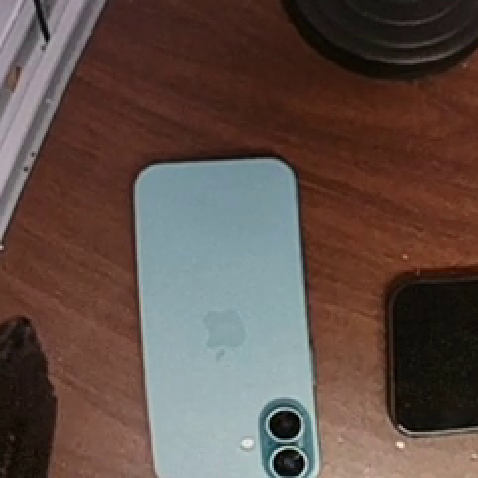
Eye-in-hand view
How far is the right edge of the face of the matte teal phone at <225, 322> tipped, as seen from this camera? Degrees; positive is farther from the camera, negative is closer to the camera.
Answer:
-5
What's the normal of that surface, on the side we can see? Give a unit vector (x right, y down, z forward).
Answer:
x=-0.06, y=-0.04, z=-1.00
